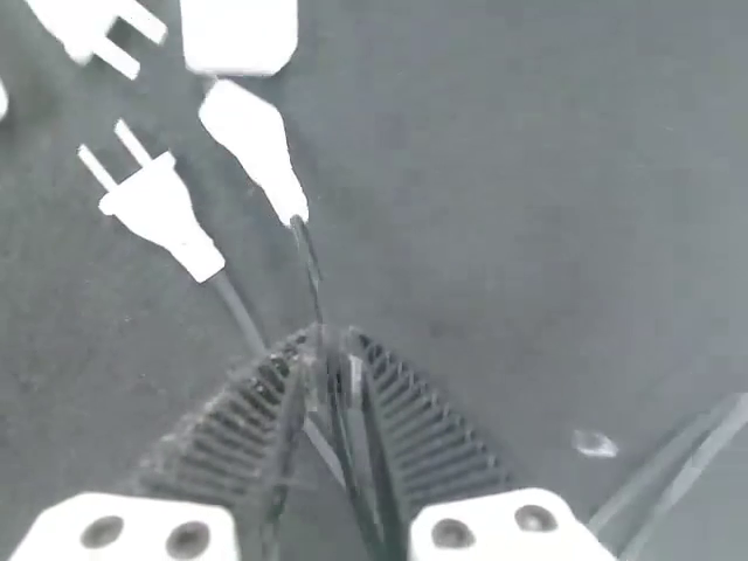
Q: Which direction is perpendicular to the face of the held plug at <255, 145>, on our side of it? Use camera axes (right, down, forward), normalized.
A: (0.31, 0.20, -0.93)
